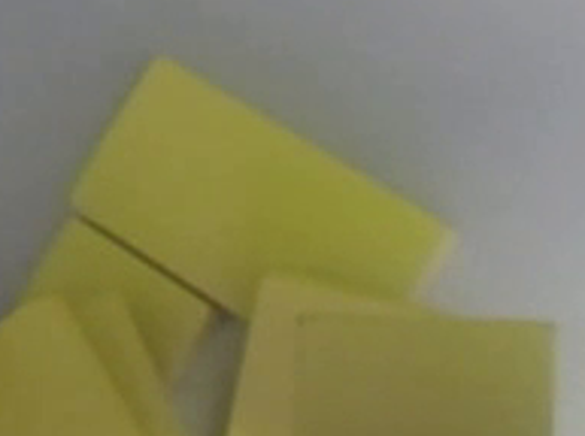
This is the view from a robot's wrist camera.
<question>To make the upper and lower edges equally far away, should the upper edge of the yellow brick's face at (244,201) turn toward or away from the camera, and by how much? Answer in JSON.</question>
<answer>{"turn": "toward", "degrees": 9}</answer>
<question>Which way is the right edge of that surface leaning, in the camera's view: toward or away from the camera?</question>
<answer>Toward.</answer>
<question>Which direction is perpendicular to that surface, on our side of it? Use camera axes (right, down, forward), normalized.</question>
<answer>[-0.18, -0.14, -0.97]</answer>
